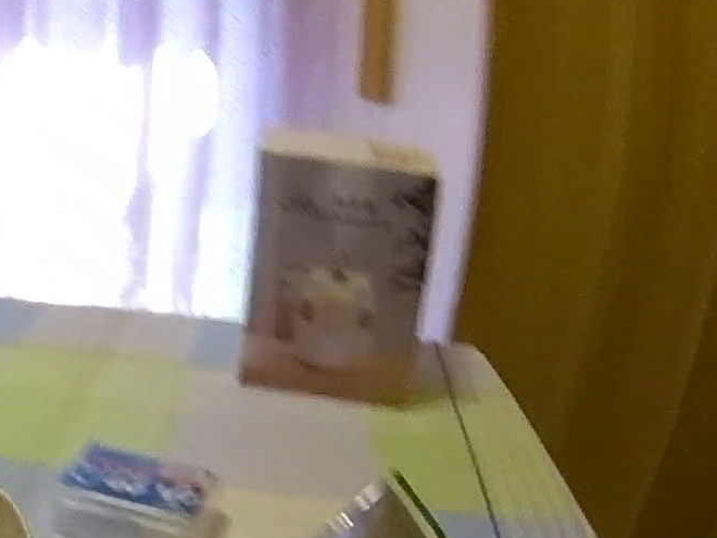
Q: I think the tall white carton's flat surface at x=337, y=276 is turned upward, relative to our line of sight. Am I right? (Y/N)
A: N
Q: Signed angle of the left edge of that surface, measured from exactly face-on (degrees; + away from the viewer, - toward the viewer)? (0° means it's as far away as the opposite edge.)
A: -3
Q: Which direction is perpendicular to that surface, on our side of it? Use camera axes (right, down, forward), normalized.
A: [0.07, 0.28, -0.96]
